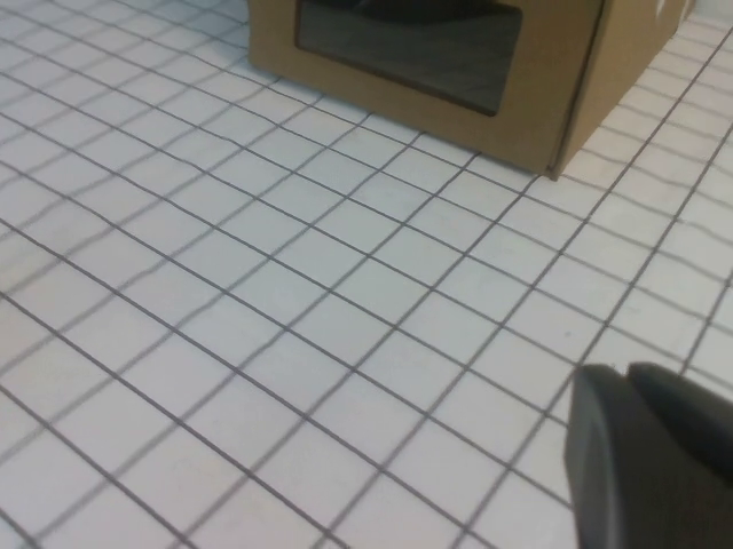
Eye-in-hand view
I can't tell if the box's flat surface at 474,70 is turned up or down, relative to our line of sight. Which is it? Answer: Down.
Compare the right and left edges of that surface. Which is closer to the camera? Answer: Right.
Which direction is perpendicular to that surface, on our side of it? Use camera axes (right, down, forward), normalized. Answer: [-0.56, 0.51, -0.65]
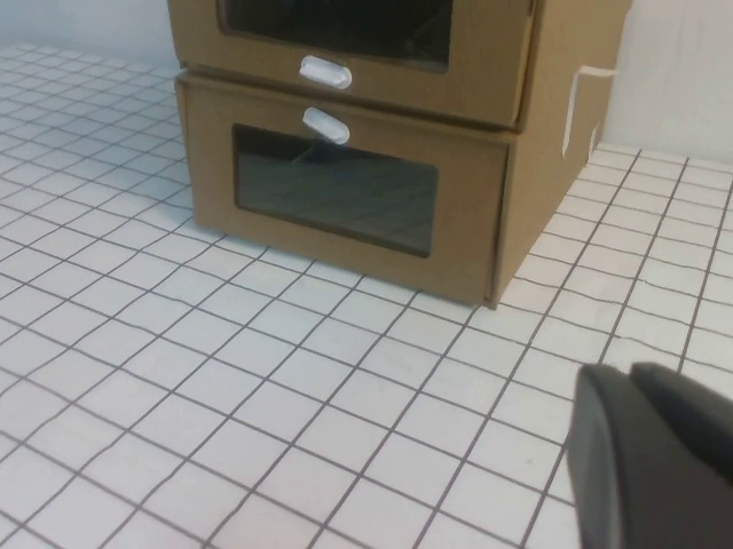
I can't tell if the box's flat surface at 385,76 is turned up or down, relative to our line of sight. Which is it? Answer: Down.
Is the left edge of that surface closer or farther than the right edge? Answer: Farther.
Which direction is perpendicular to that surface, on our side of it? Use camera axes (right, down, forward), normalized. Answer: [-0.47, 0.48, -0.74]
